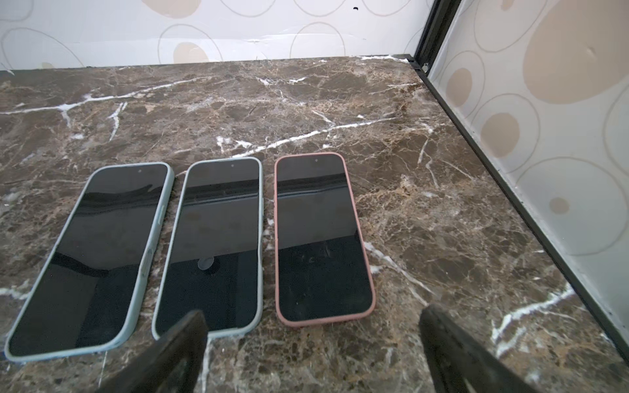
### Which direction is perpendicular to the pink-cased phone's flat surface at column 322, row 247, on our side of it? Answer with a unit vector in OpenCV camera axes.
[0.04, -0.55, -0.84]

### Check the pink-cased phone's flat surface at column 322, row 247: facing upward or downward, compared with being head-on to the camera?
up

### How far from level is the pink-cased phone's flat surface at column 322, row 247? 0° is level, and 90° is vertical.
1 degree

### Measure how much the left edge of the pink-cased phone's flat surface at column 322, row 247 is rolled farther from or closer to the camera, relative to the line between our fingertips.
2 degrees closer

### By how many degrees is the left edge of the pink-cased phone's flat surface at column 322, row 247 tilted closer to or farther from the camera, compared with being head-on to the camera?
5 degrees closer

